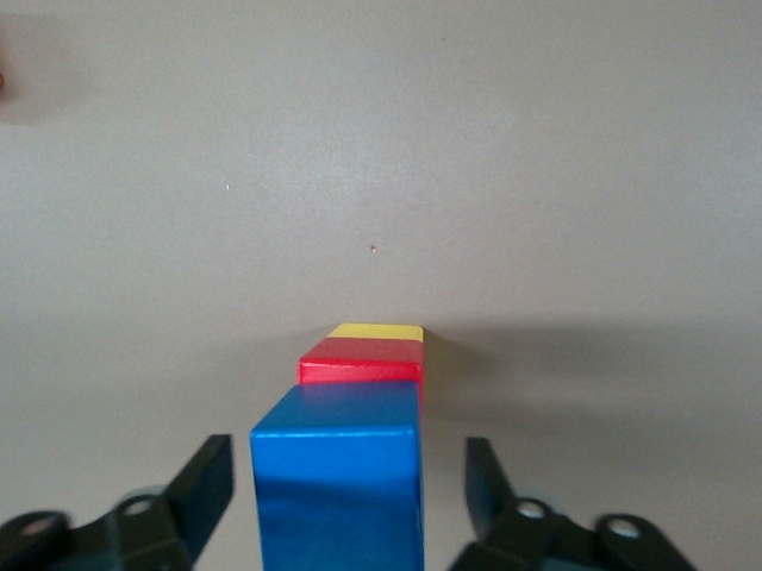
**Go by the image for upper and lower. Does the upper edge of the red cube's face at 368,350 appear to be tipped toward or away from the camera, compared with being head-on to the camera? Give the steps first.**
Normal (right, down, forward): (0.01, -1.00, -0.05)
Result: Away from the camera.

